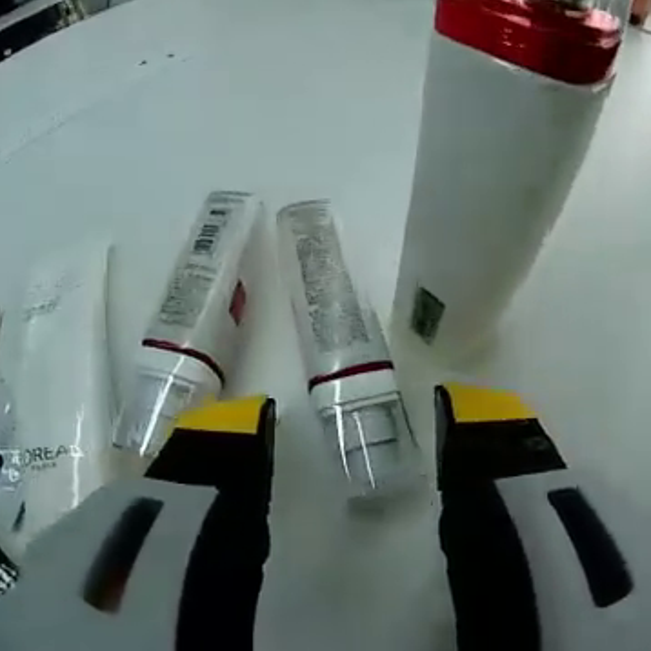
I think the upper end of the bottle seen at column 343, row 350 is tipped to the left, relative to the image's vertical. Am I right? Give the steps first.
Ends: upper column 297, row 203; lower column 393, row 493
Result: yes
